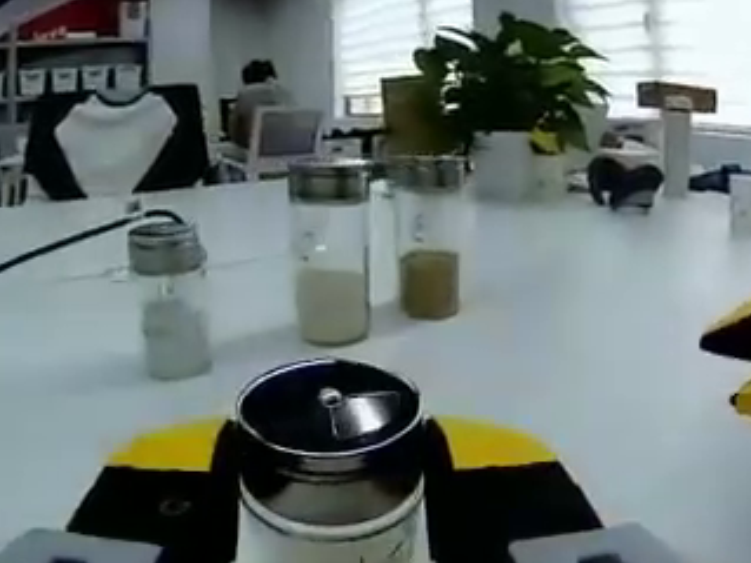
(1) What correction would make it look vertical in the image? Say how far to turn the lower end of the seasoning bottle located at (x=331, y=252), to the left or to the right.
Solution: Turn it left by 2°.
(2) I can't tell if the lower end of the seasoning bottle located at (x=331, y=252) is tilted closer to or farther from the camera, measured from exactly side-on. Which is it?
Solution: Farther.
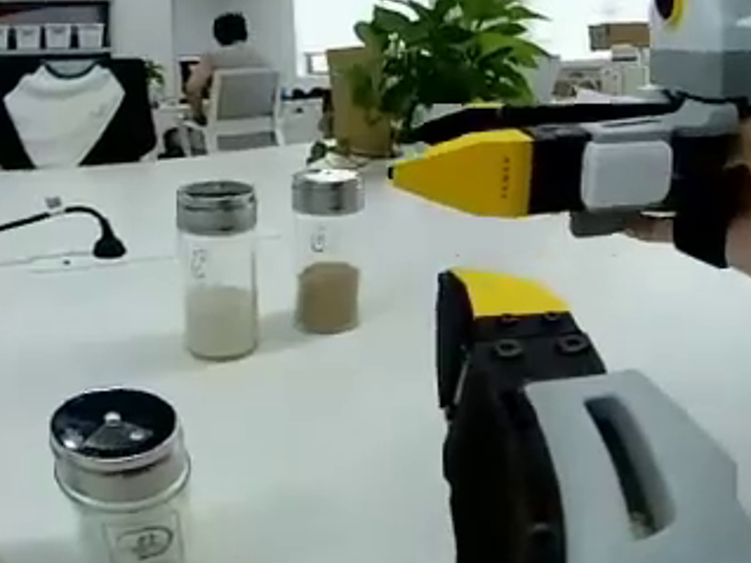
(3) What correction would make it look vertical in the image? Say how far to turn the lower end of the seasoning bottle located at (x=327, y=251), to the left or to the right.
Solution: 0°.
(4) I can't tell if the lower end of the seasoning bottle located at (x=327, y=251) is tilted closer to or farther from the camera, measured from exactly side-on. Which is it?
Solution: Farther.
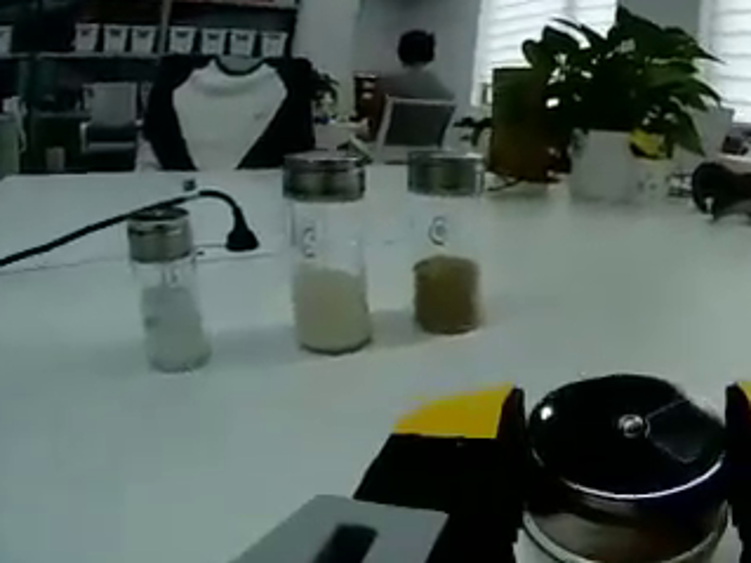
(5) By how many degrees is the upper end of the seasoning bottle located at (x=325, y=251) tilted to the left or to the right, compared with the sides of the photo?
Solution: Left by 2°.
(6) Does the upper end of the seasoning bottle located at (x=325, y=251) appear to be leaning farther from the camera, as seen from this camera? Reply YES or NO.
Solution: NO
